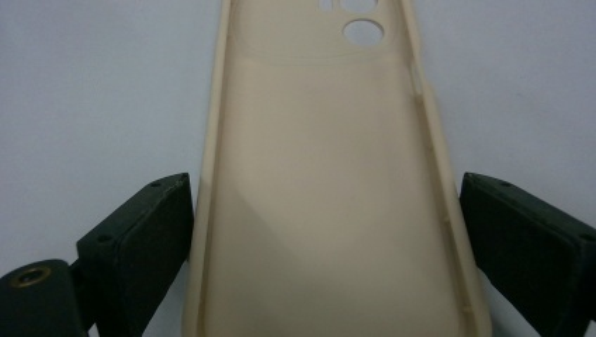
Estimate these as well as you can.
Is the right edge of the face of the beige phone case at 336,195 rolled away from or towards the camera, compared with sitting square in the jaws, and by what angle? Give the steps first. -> Normal (right, down, forward): [-0.03, -0.35, -0.93]
Line between the fingertips: [1.00, 0.01, 0.01]
Result: 2 degrees towards
